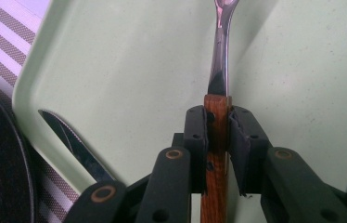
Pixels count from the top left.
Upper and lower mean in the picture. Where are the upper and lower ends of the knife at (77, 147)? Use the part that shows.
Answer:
(43, 108) and (109, 183)
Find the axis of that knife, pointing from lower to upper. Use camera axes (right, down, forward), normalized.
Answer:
x=-0.70, y=-0.64, z=0.30
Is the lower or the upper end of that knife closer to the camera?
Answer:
lower
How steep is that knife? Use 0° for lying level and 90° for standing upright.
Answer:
0°
